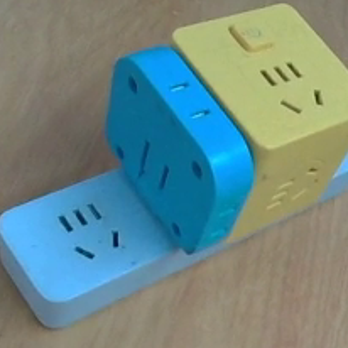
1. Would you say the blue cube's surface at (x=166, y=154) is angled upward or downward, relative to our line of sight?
downward
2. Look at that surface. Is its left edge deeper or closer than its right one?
deeper
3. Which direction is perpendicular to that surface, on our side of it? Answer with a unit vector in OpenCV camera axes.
[-0.82, 0.32, -0.47]
